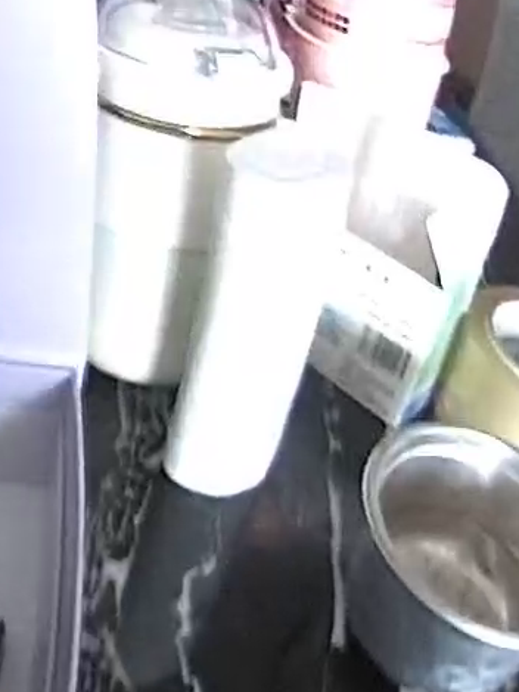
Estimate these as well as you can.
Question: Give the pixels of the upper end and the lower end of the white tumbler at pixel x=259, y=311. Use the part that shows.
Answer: x=301, y=125 and x=203, y=494

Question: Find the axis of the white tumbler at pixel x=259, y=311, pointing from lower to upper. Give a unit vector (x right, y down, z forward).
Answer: (0.25, -0.81, -0.53)

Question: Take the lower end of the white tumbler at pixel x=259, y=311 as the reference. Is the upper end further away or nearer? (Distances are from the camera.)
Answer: Nearer.

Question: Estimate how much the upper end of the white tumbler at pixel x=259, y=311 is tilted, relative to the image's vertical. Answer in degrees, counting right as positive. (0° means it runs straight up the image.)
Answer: 15

